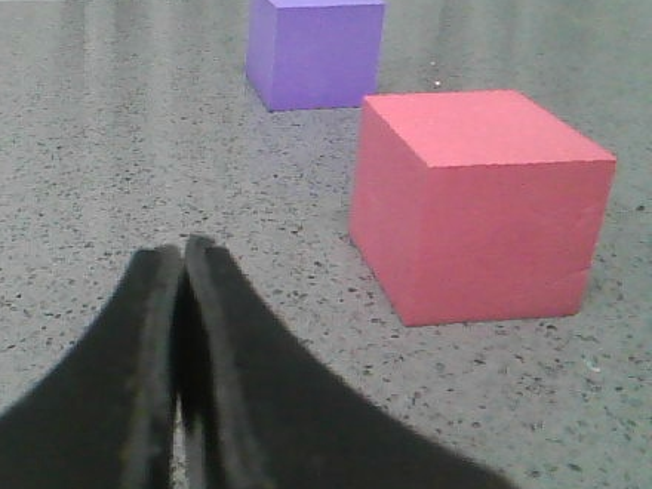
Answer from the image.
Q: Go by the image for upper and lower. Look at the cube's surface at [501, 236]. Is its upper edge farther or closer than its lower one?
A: closer
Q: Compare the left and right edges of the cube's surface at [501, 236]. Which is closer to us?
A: the left edge
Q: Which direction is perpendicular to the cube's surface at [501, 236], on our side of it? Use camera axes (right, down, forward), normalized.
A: x=0.25, y=0.54, z=-0.80
